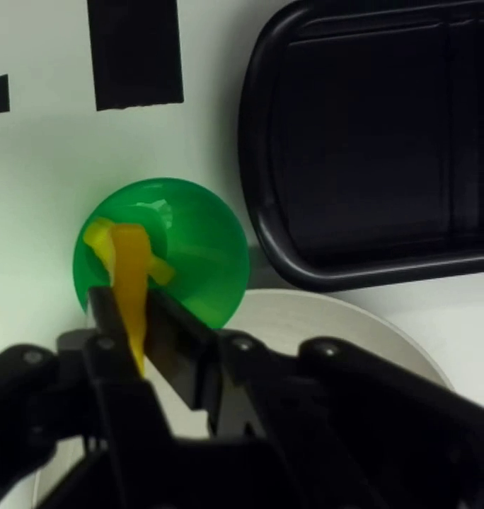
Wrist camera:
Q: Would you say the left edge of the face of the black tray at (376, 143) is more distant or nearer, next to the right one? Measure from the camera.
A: nearer
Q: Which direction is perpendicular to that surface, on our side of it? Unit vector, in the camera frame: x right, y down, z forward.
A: (0.37, 0.11, -0.92)
